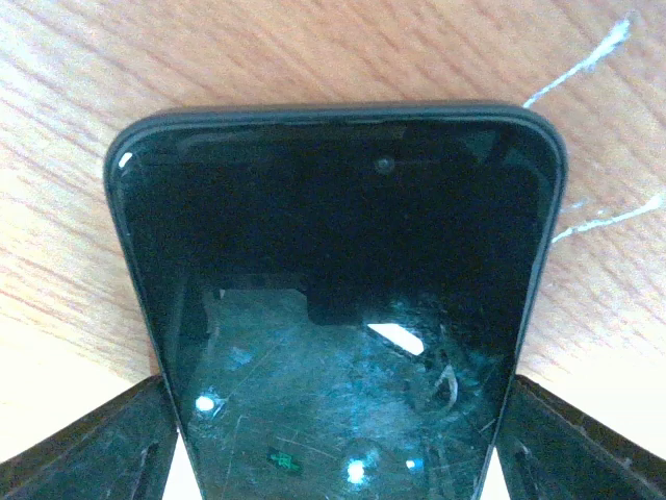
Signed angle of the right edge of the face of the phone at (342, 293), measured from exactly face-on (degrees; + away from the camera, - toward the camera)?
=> 3
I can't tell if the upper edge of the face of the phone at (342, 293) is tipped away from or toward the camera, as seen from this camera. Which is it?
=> Toward the camera
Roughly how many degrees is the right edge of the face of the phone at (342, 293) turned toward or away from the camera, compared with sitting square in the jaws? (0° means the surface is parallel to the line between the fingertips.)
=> Away from the camera by 2 degrees
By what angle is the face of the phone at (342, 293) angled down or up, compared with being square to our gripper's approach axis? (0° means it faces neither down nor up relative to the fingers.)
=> Down by 1 degree
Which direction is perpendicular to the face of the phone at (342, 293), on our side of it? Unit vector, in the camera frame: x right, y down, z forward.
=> [0.02, 0.43, -0.90]
